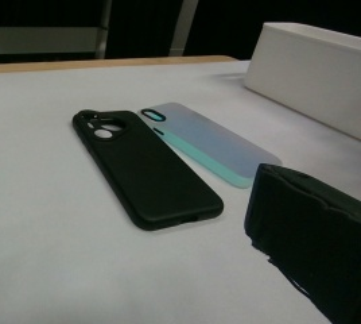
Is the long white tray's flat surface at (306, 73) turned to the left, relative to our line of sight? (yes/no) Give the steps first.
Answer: Normal (right, down, forward): [-0.73, 0.23, -0.64]
Result: yes
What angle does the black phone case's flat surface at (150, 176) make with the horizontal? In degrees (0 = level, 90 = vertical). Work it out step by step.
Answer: Normal (right, down, forward): [0.29, -0.80, -0.53]
Up: [0.29, -0.80, -0.52]
Result: 1°
